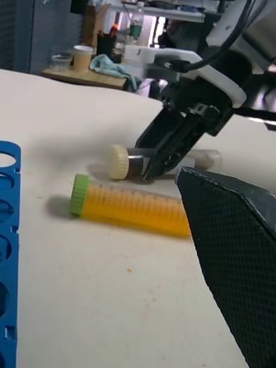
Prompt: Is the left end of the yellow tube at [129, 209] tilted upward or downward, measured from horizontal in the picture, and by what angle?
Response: Up by 12°

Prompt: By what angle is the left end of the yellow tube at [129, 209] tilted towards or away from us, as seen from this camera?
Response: Towards by 10°

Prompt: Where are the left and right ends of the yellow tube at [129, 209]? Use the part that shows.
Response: [70, 197] and [192, 222]

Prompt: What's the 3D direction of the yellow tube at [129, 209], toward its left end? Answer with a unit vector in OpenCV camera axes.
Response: [-0.97, -0.19, -0.18]

